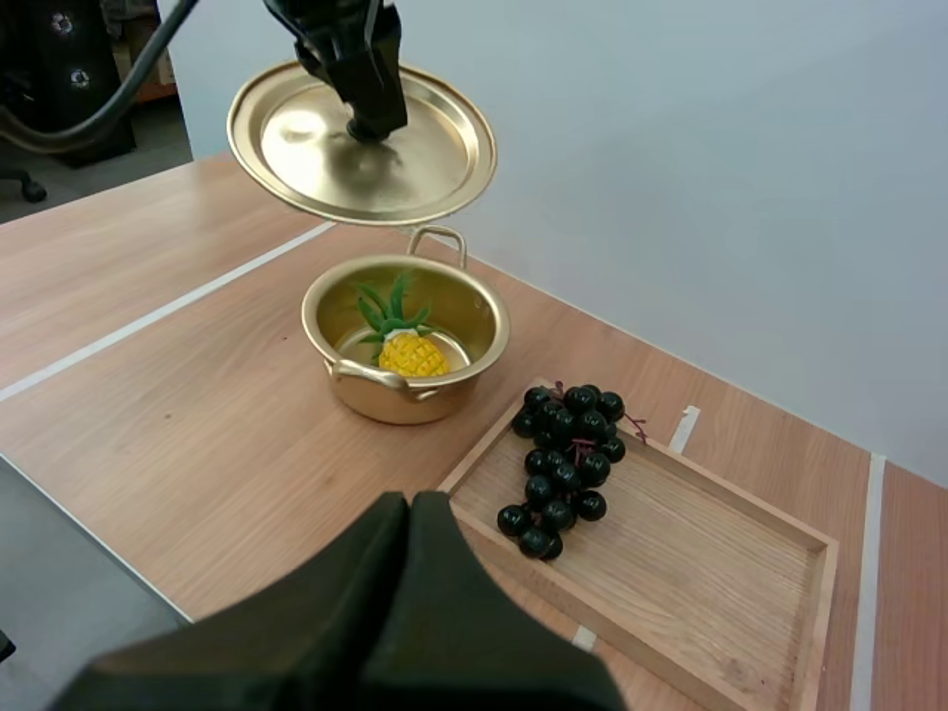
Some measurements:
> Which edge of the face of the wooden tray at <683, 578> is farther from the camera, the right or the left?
right
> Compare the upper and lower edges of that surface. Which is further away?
upper
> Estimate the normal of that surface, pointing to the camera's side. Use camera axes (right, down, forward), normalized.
(0.15, -0.73, -0.67)
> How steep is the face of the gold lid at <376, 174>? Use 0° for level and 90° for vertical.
22°
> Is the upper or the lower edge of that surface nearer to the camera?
lower
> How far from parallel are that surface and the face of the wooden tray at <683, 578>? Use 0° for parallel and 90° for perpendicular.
22°
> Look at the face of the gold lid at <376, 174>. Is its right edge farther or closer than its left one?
farther
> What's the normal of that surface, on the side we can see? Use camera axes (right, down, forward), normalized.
(0.27, -0.42, -0.86)
